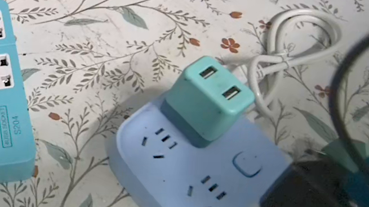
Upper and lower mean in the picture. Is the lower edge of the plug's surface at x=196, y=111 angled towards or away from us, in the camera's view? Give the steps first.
Normal (right, down, forward): x=-0.60, y=0.48, z=-0.64
Result: away
